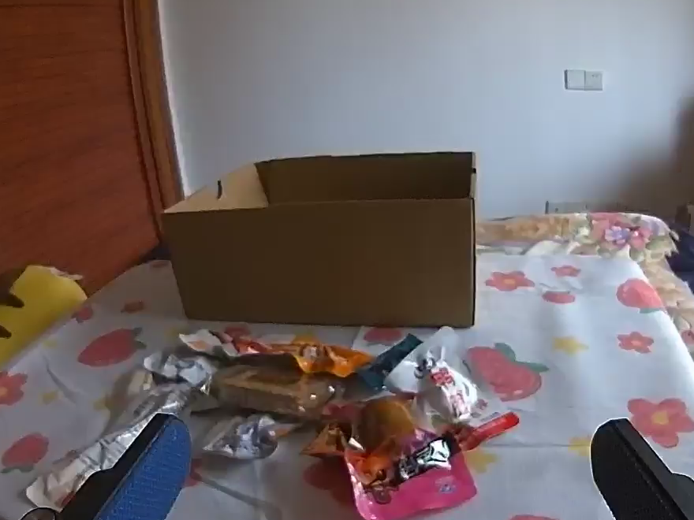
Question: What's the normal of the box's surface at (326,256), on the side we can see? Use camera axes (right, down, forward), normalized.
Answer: x=-0.23, y=0.43, z=-0.87

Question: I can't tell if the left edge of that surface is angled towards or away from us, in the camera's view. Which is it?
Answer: Away from us.

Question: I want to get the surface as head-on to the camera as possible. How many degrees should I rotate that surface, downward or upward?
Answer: Turn it upward by 26°.

